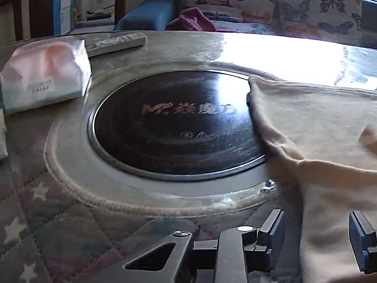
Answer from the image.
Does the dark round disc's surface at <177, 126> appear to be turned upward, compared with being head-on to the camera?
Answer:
yep
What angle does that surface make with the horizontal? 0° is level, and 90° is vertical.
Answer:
1°
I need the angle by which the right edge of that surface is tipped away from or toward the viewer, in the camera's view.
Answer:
4° toward
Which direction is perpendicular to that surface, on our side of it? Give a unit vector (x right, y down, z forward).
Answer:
[-0.02, -0.81, -0.58]
